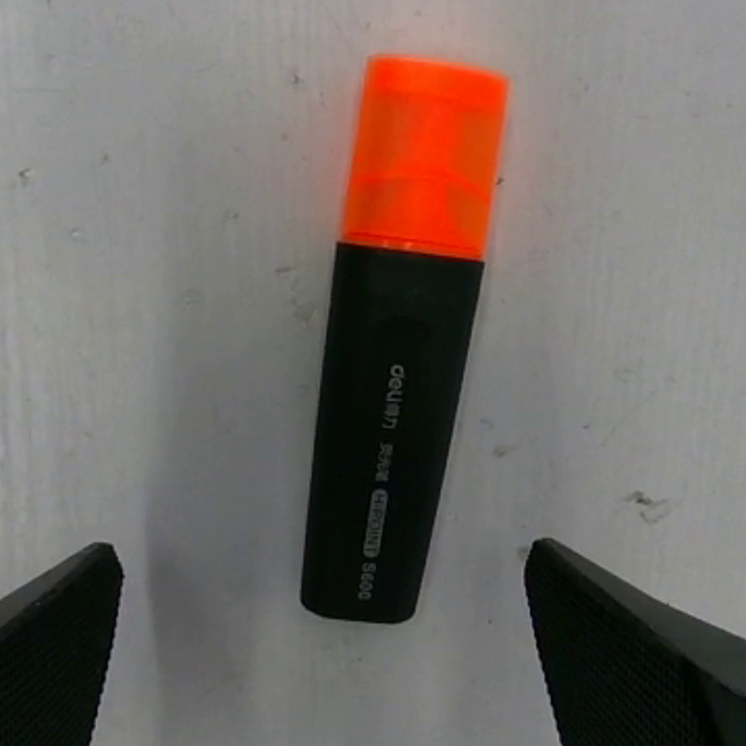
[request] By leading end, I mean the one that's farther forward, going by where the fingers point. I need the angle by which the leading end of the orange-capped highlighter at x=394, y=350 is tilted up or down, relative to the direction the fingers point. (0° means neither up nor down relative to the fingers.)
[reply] Up by 56 degrees.
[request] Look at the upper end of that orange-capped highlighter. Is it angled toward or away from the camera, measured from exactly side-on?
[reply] Toward.
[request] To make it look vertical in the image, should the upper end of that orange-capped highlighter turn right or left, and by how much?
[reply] Turn it left by 8 degrees.
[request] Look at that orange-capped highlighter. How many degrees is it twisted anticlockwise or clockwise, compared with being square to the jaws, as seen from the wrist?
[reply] Clockwise by 8 degrees.
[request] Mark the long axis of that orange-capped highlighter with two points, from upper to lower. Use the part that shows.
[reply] x=433, y=60 and x=358, y=620
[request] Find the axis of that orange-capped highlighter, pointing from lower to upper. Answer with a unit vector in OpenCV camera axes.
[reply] [0.12, -0.97, -0.19]
